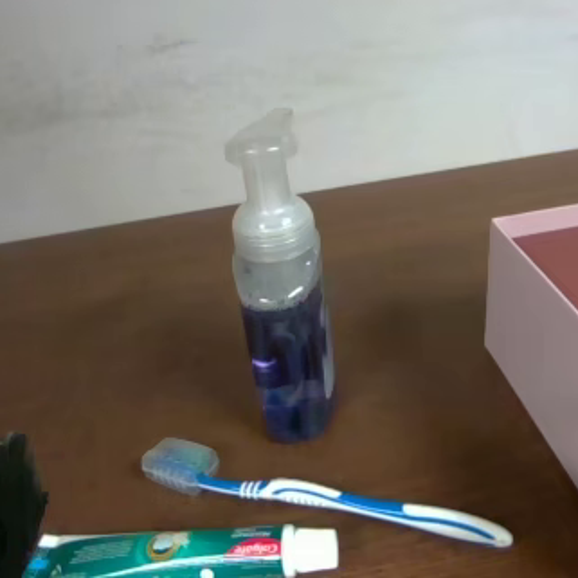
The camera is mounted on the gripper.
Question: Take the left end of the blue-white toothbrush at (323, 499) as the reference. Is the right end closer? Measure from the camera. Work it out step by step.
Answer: Ends: right (512, 534); left (141, 463)
Axis, left to right (right, down, forward): x=0.93, y=0.08, z=-0.35
Result: Yep

